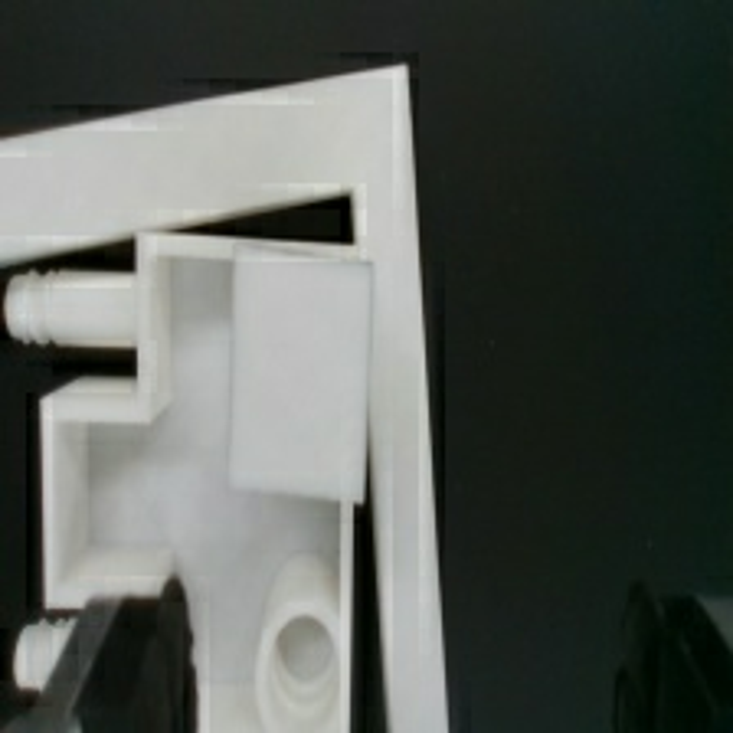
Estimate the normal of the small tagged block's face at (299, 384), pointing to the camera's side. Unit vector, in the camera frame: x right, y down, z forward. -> (0.04, 0.11, -0.99)
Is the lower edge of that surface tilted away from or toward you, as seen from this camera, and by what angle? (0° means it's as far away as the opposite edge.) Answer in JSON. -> {"direction": "away", "degrees": 7}
